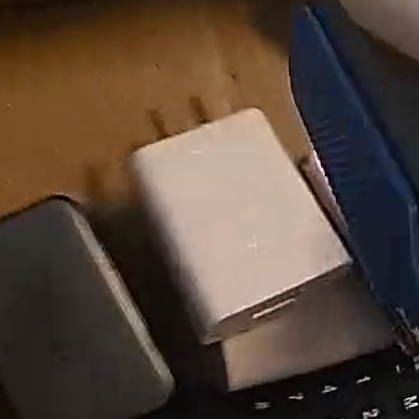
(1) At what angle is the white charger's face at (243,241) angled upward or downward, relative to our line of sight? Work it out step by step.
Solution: Normal (right, down, forward): (0.03, -0.34, -0.94)
Result: Up by 18 deg.
